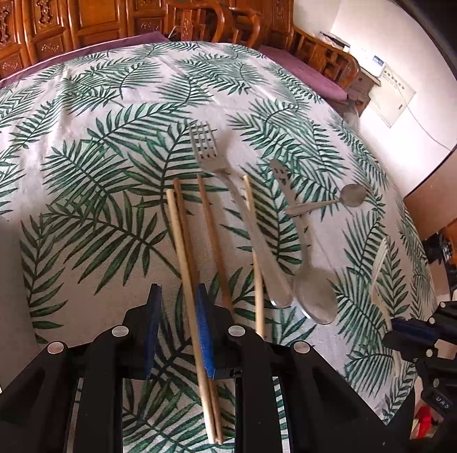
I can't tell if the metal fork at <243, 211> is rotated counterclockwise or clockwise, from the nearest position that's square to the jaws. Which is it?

Counterclockwise.

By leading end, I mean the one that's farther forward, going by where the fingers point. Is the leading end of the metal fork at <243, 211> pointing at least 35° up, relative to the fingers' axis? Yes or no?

Yes.

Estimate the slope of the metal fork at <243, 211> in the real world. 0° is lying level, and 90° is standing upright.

3°.

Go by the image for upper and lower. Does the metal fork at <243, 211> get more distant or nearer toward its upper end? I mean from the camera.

More distant.

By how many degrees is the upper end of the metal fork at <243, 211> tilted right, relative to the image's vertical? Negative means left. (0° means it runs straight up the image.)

-27

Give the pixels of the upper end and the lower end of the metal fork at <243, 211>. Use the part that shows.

<189, 121> and <286, 307>

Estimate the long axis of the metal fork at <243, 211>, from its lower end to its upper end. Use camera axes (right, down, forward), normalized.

x=-0.40, y=-0.85, z=0.36

